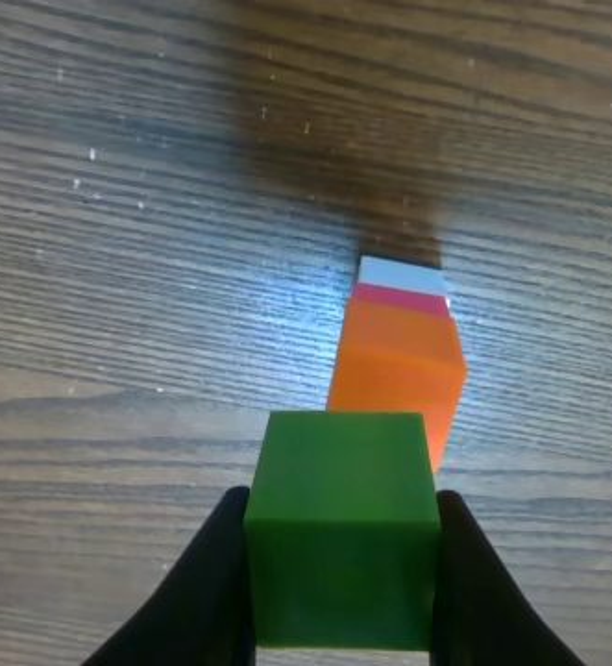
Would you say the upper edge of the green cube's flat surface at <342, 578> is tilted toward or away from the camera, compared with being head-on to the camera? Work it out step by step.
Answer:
Normal (right, down, forward): (-0.11, 0.27, -0.96)
Result: toward the camera
